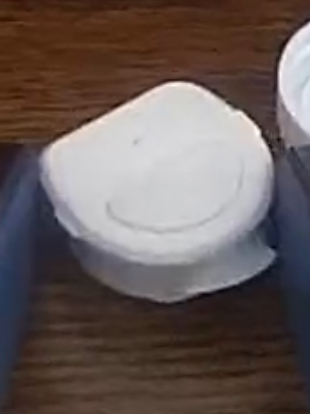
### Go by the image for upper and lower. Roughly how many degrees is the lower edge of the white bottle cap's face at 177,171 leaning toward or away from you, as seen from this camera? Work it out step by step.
Normal (right, down, forward): [-0.07, -0.70, -0.71]
Result: 46 degrees toward me.

